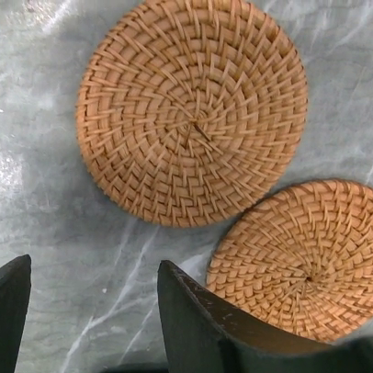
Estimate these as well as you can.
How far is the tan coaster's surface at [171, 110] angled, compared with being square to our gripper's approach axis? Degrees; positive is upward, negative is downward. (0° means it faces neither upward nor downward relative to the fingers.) 25
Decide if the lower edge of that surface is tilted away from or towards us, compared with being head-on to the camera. Away.
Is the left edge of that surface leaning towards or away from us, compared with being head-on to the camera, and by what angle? 11° towards.
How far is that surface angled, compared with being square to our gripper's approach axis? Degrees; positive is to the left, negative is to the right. -3
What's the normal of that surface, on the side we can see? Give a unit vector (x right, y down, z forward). x=0.23, y=0.34, z=-0.91
